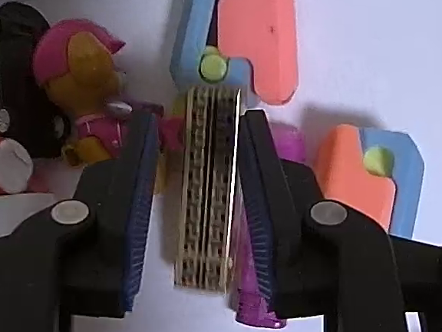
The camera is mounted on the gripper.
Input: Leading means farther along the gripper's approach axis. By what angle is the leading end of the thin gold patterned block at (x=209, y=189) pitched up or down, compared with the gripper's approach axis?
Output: 64 degrees up
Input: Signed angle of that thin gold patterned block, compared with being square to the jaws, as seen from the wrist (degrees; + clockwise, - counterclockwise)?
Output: 2
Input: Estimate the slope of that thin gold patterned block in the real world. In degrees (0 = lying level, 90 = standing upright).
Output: 11 degrees
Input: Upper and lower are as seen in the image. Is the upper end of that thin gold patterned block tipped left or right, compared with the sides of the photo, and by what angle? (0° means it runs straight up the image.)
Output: 2 degrees right
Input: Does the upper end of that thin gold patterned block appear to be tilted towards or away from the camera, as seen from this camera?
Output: Towards
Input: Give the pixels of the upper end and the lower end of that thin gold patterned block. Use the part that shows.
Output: (x=212, y=83) and (x=205, y=293)
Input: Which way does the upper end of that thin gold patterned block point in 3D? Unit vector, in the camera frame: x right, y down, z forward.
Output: x=0.03, y=-0.99, z=-0.15
